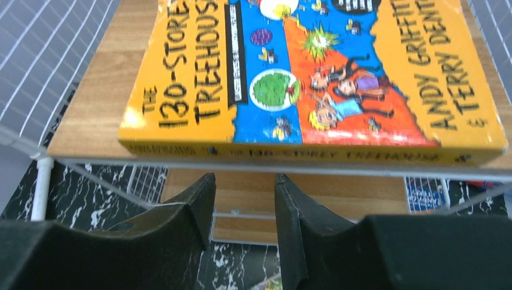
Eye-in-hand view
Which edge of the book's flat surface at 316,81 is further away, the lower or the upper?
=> Upper.
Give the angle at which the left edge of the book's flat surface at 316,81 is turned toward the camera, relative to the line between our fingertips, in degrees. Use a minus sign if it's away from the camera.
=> -7
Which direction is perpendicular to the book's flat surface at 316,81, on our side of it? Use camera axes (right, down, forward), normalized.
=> x=-0.12, y=-0.42, z=-0.90
